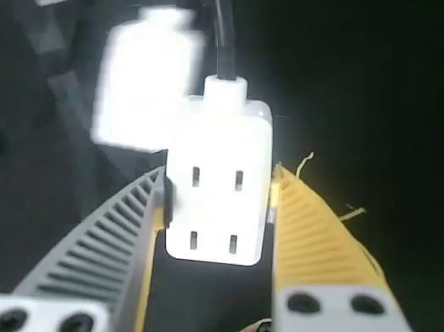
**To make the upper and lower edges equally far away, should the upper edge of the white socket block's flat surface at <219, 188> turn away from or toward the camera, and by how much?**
turn it away from the camera by 24°

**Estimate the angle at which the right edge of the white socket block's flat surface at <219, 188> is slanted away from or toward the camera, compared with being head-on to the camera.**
toward by 6°

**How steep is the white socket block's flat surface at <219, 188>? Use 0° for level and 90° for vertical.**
11°

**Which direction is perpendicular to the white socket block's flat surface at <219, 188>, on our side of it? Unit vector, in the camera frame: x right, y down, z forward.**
[-0.10, 0.35, -0.93]

